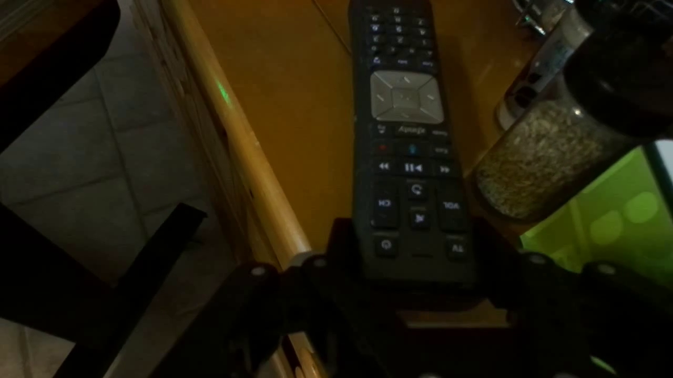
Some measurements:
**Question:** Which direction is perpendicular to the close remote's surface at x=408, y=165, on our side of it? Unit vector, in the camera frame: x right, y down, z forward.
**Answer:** [0.09, -0.49, -0.87]

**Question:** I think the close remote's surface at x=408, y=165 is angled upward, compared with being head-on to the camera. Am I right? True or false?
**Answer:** True

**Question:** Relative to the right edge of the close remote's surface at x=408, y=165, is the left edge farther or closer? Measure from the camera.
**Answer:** Closer

